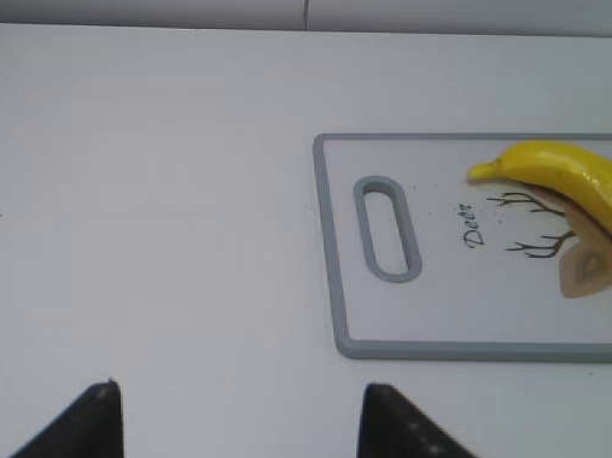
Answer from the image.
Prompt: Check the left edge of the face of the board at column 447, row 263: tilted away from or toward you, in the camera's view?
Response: Toward me.

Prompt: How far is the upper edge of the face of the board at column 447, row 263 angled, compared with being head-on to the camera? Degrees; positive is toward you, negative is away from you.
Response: -42

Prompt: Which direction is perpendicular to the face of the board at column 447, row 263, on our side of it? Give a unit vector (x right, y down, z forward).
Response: (0.08, -0.69, -0.72)

